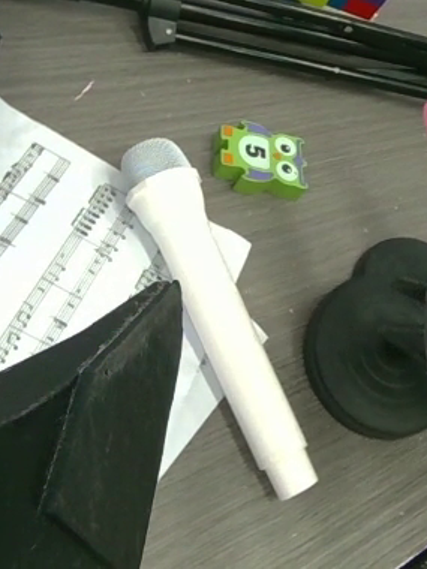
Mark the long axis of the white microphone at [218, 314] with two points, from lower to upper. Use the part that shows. [297, 494] and [143, 142]
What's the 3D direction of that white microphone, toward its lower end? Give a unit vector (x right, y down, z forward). [0.40, 0.90, -0.18]
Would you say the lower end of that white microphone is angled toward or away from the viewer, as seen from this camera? toward
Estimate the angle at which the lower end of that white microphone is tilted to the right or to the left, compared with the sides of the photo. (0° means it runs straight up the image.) 24 deg right
